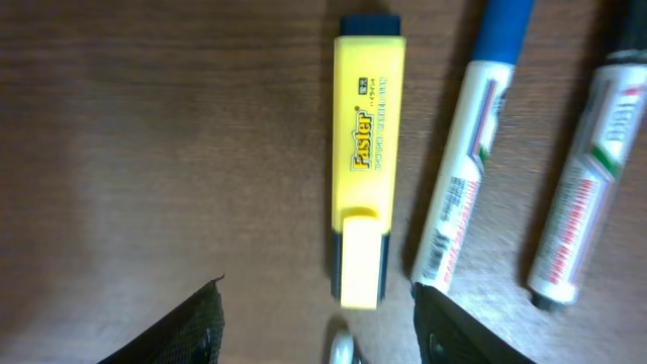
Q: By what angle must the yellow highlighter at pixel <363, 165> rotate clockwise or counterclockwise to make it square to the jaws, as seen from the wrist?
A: Turn it 1° counterclockwise
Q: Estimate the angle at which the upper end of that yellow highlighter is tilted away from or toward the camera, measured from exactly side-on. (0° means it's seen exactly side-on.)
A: 14° toward the camera
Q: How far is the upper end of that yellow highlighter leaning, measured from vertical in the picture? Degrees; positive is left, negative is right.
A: -3
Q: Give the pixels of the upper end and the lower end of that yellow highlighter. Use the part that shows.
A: <372, 15> and <355, 308>
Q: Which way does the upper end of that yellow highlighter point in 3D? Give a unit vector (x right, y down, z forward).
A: x=0.03, y=-0.97, z=-0.25
